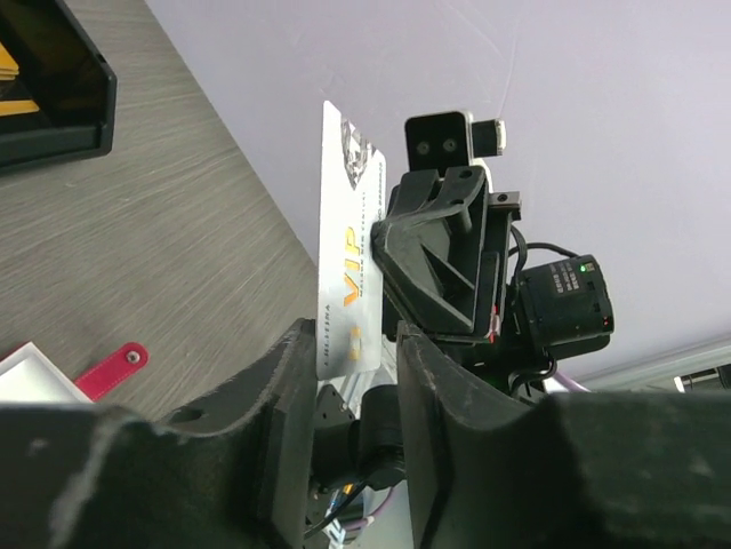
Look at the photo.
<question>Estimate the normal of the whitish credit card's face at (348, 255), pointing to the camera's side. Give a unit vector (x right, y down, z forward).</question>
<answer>[0.92, -0.03, -0.39]</answer>
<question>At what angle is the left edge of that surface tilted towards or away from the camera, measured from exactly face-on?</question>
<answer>65 deg towards</answer>
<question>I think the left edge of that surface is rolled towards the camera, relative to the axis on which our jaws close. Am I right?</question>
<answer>yes</answer>
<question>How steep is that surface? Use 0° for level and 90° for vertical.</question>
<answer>21 deg</answer>
